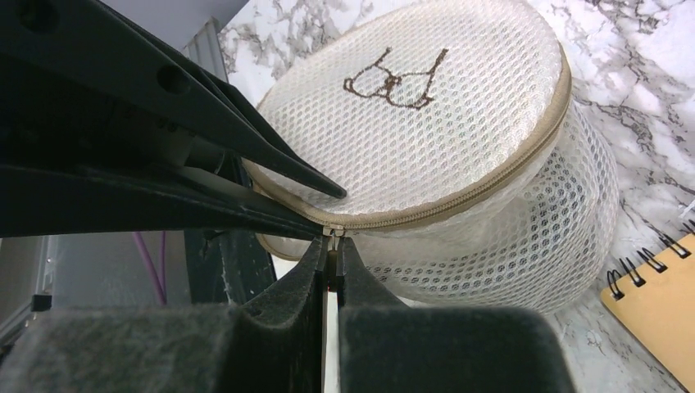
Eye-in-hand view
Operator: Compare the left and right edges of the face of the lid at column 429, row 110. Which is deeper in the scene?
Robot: the left edge
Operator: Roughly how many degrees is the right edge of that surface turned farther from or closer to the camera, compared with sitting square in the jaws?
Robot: 22° closer to the camera
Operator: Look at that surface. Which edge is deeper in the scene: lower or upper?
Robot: the upper edge
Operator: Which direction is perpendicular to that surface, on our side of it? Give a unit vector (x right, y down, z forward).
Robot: [-0.38, -0.46, -0.80]
